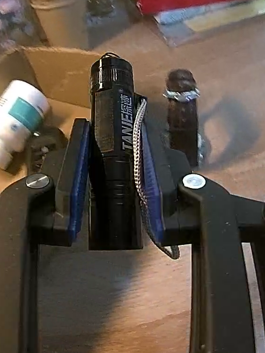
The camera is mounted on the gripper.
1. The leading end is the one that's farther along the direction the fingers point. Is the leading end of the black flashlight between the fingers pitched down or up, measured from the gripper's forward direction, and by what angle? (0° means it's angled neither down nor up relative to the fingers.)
up by 35°
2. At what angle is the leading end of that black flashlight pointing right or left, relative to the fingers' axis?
left by 3°
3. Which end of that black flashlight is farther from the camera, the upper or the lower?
the upper end
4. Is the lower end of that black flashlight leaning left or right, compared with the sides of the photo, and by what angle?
right by 3°
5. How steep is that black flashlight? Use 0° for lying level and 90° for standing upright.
16°
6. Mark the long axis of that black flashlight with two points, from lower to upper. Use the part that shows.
<117, 250> and <107, 52>
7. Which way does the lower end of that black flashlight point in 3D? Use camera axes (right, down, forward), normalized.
x=0.08, y=0.96, z=-0.26
